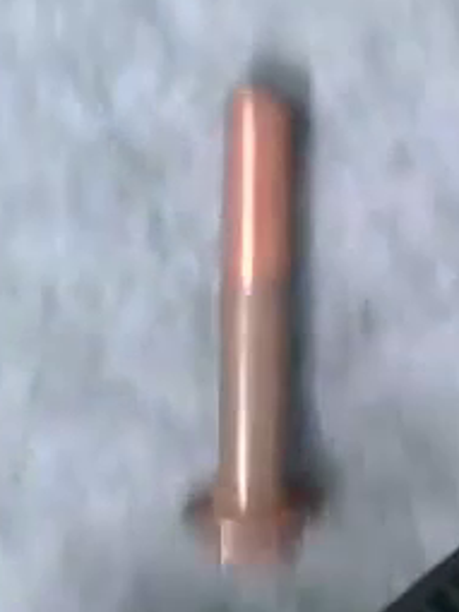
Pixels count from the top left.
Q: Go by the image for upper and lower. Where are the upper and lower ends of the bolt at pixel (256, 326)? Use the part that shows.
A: (259, 89) and (253, 564)
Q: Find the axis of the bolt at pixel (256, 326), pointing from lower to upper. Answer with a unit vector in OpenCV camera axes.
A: x=0.01, y=-0.94, z=-0.34
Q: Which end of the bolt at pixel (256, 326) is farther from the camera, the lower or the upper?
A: Lower
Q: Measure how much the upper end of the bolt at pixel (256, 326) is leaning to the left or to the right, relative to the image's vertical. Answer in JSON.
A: {"direction": "right", "degrees": 1}
